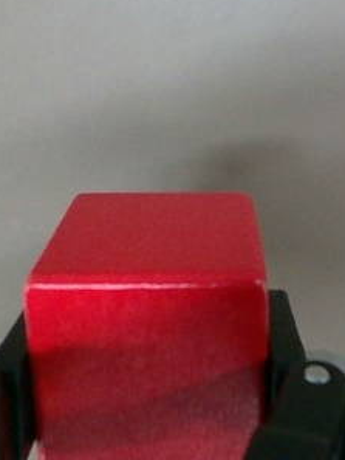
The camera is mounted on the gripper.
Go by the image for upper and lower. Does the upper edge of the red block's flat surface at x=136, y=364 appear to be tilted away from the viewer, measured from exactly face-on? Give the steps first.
Normal (right, down, forward): [-0.06, 0.37, -0.93]
Result: No.

